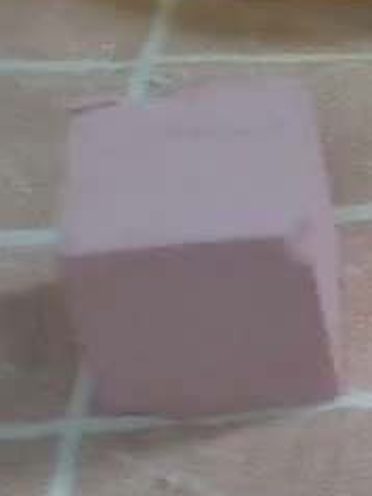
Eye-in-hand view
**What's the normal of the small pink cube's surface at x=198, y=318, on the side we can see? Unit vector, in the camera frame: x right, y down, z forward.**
x=-0.08, y=0.67, z=-0.74

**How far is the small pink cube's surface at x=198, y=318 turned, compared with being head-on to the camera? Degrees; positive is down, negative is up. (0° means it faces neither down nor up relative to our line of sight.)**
44

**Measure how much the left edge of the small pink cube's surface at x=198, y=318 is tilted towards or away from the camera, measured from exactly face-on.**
6° away

